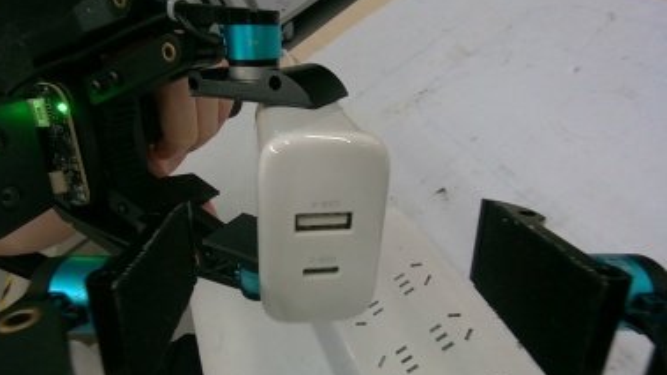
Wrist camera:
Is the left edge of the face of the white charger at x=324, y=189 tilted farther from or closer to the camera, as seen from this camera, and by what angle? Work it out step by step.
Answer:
Normal (right, down, forward): [0.21, 0.34, -0.92]
Result: closer by 12 degrees
